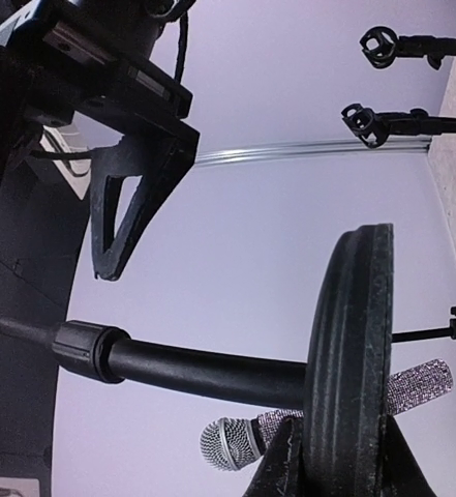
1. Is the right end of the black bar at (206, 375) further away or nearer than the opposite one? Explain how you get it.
Ends: right (304, 389); left (109, 353)
Axis, left to right (right, down, forward): [0.89, 0.03, -0.45]
Result: nearer
